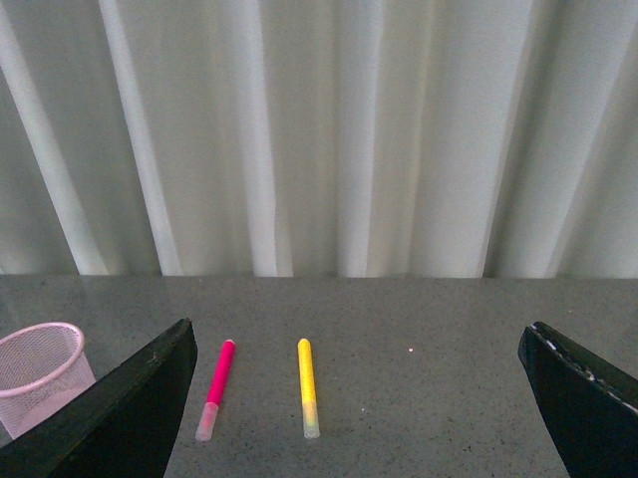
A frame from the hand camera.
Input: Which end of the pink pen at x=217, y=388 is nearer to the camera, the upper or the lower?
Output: Lower.
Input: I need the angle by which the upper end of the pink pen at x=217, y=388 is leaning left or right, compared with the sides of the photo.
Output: Right by 16°.
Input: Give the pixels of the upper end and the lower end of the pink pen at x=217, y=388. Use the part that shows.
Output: x=231, y=340 and x=202, y=441
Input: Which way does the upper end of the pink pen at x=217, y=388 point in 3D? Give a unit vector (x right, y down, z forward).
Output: (0.03, -0.52, 0.85)
